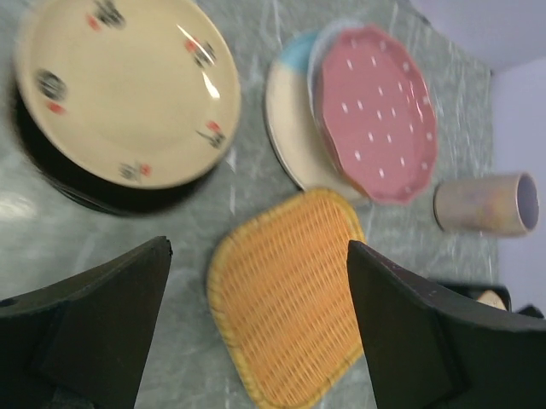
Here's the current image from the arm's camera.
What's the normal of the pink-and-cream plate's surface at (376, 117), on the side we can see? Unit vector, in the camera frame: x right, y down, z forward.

[0.57, -0.08, -0.82]

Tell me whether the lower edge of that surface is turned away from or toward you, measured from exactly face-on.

Toward.

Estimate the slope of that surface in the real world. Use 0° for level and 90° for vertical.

1 degree.

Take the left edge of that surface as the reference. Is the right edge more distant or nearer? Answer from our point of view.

More distant.

